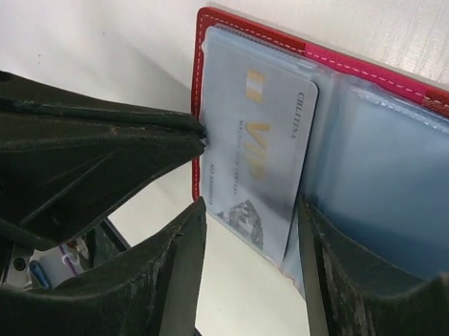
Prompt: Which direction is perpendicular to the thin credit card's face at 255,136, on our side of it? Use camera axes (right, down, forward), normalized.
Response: x=-0.76, y=0.31, z=-0.58

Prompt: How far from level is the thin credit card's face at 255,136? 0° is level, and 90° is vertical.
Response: 1 degree.

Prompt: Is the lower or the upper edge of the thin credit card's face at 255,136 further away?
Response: Lower.

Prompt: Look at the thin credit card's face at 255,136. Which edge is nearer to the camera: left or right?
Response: Right.

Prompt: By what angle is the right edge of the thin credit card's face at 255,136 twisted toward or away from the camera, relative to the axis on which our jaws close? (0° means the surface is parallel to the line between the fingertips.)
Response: Toward by 44 degrees.

